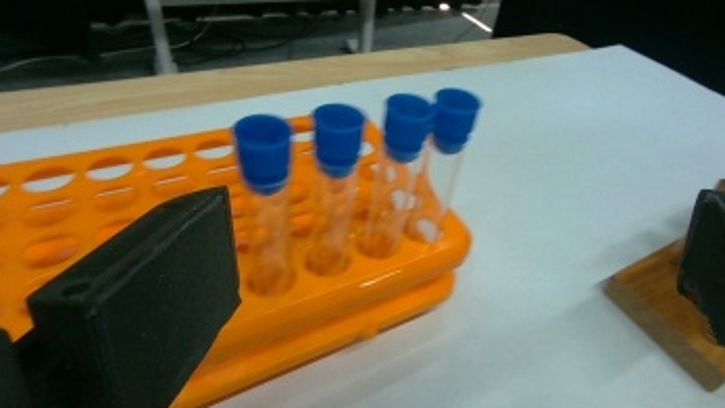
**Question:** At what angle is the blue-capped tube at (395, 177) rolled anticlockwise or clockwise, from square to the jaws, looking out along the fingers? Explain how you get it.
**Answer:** Ends: lower (378, 258); upper (412, 95)
Axis, upper to lower (right, down, forward): (-0.10, 0.67, 0.74)
Fingers: (0.11, -0.33, 0.94)
Result: 12° clockwise

